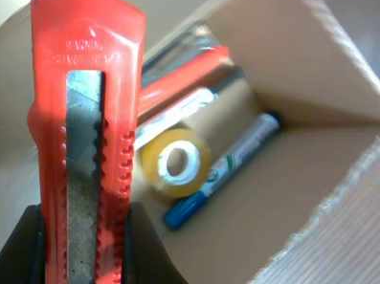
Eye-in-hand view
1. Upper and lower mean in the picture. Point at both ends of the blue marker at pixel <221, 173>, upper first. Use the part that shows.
<274, 116> and <170, 226>
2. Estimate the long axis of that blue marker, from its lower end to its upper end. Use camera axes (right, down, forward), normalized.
x=0.64, y=-0.67, z=0.36
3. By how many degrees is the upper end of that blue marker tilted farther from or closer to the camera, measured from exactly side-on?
Farther by 21 degrees.
